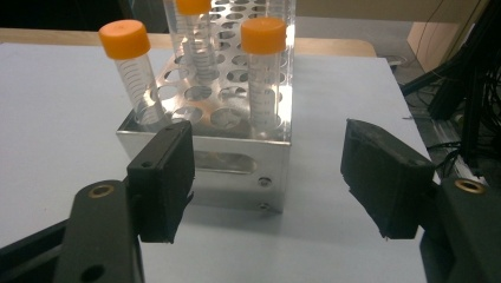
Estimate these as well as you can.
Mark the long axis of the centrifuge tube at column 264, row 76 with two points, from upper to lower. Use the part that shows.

column 265, row 18 and column 263, row 130

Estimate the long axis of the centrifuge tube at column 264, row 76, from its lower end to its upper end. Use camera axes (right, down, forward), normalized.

(-0.03, -0.64, -0.76)

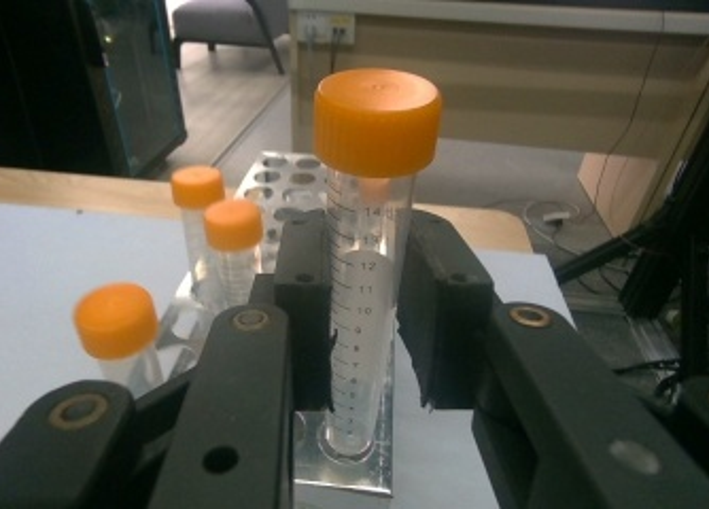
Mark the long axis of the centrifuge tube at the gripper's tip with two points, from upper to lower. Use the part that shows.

column 377, row 70 and column 355, row 457

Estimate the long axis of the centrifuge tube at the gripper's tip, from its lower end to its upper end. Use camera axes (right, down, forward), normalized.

(0.03, -0.80, -0.60)

